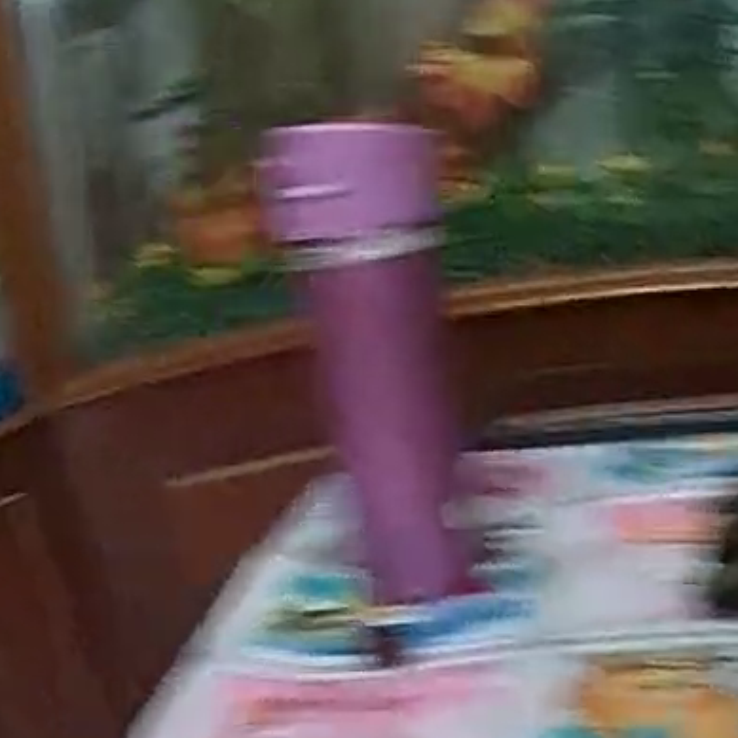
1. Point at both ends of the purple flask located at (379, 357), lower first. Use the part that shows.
(428, 605) and (343, 111)
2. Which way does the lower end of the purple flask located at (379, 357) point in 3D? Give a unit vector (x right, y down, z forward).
(0.21, 0.95, 0.23)
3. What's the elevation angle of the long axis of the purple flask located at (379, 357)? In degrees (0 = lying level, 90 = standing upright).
87°.
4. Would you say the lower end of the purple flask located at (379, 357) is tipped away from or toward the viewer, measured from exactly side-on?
Away.
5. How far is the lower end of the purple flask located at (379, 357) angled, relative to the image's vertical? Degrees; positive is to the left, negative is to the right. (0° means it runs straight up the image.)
-10
